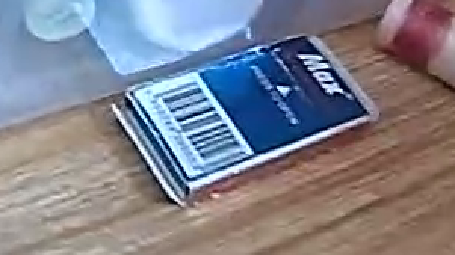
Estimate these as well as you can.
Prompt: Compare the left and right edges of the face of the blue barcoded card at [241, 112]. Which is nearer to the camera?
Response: Left.

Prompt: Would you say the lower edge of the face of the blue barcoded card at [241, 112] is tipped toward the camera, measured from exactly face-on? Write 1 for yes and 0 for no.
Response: 1

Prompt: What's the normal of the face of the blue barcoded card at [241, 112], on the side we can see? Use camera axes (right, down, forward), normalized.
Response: x=0.16, y=-0.64, z=-0.75

